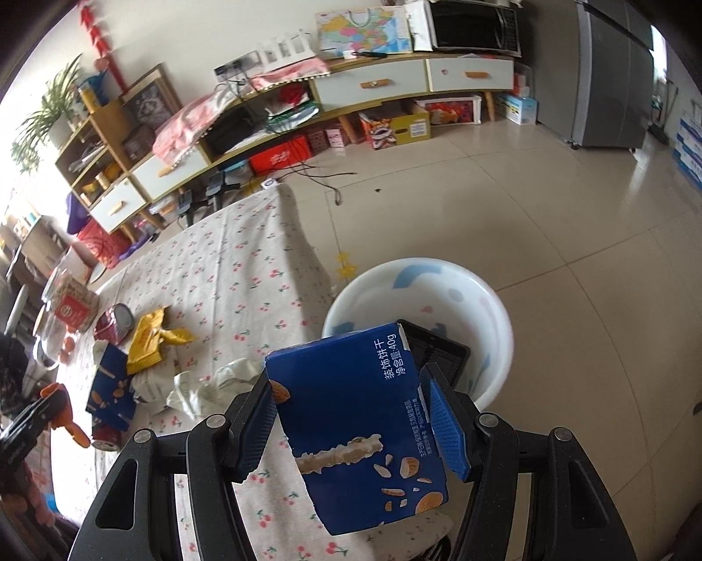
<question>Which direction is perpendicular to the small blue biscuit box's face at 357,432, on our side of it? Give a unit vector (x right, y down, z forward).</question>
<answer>x=0.01, y=-0.31, z=-0.95</answer>
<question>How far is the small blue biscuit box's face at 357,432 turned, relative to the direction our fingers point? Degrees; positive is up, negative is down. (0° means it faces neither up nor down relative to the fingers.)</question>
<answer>29</answer>
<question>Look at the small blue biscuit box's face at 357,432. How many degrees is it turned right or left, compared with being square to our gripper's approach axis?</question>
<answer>1° right.</answer>
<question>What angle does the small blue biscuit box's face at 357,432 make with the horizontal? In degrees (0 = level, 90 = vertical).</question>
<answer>23°.</answer>
